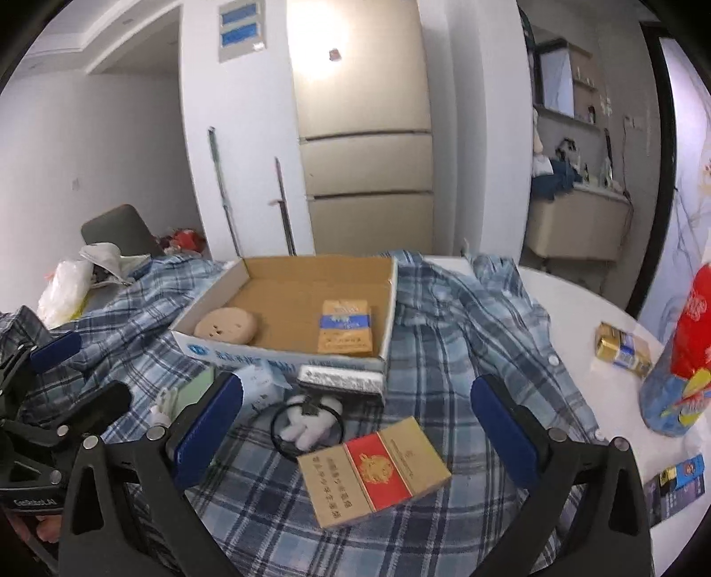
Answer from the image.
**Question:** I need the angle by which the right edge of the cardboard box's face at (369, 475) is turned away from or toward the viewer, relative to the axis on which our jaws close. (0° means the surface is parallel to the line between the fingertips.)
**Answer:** toward by 5°

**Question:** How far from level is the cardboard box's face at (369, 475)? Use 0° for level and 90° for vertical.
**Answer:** 1°

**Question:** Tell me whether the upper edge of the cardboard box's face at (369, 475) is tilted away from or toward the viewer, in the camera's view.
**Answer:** away

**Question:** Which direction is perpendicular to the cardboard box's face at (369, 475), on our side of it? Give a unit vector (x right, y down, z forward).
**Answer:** [-0.08, -0.85, -0.51]

